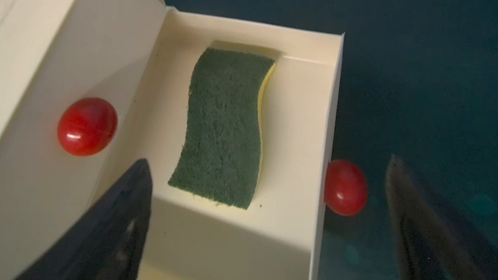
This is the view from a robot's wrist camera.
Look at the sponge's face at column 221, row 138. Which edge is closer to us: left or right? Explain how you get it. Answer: Normal (right, down, forward): (-0.27, 0.02, -0.96)
Result: the right edge
